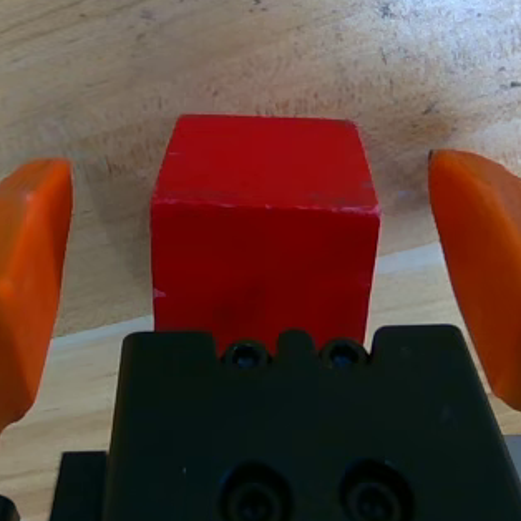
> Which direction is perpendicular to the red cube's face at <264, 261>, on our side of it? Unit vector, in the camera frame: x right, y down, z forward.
[0.00, 0.55, -0.83]
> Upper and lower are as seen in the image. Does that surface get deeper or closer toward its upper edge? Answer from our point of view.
Closer.
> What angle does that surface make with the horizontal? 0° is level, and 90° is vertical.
1°.
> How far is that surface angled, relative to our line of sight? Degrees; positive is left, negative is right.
0
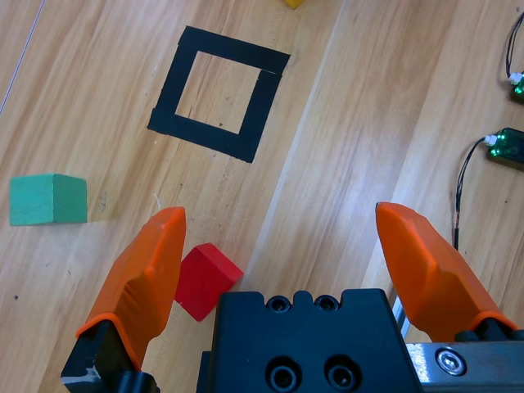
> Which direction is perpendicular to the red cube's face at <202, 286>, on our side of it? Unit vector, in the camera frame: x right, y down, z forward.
[-0.13, -0.08, -0.99]
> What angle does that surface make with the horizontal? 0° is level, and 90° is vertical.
1°.
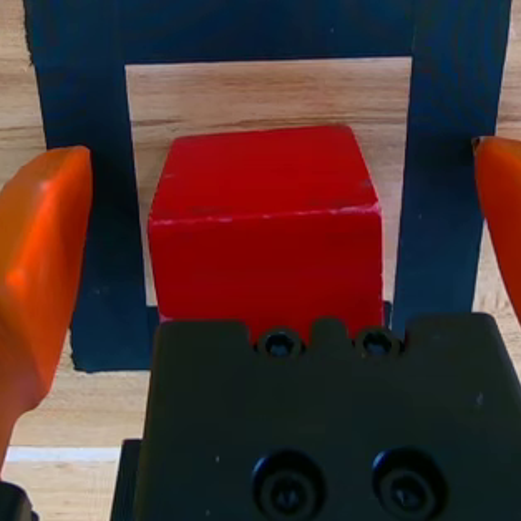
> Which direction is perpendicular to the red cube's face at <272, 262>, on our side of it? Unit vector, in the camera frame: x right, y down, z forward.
[0.06, 0.59, -0.81]
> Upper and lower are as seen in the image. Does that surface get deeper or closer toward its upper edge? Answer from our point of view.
Closer.
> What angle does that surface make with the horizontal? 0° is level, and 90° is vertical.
6°.
